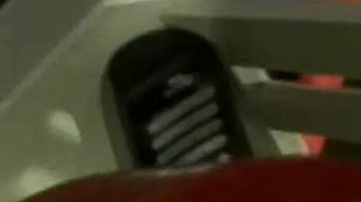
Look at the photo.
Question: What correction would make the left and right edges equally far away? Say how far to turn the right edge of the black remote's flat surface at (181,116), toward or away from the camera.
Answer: turn it toward the camera by 26°

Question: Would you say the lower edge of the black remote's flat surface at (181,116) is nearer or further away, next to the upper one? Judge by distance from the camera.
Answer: further away

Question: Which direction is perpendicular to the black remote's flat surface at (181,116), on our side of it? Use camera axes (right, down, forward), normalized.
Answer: x=0.42, y=0.30, z=-0.86

